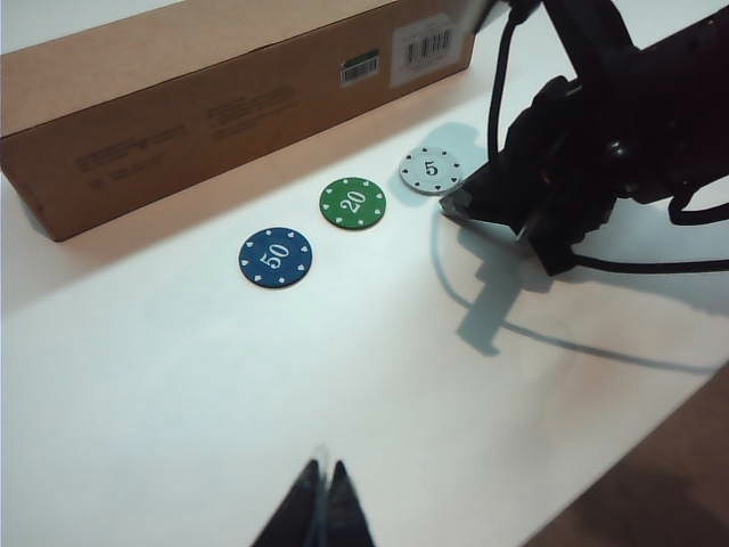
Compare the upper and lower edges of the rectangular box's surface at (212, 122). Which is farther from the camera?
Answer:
lower
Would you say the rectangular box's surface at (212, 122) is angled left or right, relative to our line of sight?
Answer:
right
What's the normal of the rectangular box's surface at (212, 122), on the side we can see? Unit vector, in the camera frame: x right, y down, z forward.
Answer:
[0.59, 0.64, -0.49]
